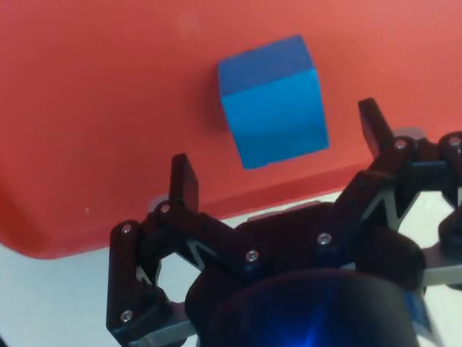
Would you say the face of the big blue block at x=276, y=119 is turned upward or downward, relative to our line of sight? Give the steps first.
Normal (right, down, forward): (-0.02, 0.58, -0.81)
Result: Down

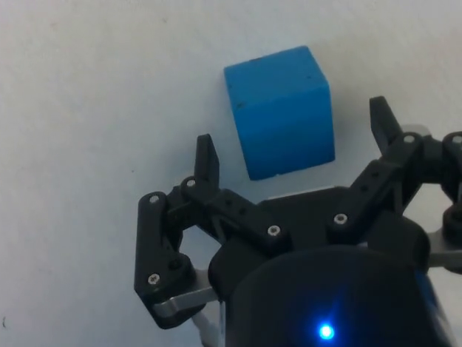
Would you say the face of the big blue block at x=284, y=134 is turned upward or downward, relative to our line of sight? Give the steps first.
Normal (right, down, forward): (0.08, 0.60, -0.80)
Result: Down

